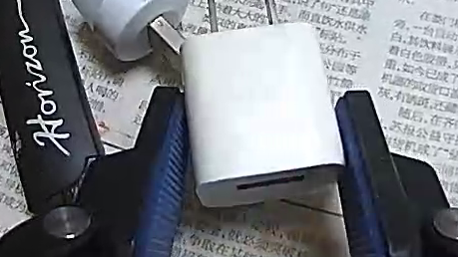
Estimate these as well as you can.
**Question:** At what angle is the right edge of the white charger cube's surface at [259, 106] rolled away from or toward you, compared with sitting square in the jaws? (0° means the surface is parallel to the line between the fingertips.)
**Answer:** 0 deg

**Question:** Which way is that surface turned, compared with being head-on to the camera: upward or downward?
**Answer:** upward

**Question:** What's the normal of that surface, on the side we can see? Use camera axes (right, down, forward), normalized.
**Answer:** x=-0.03, y=-0.28, z=-0.96

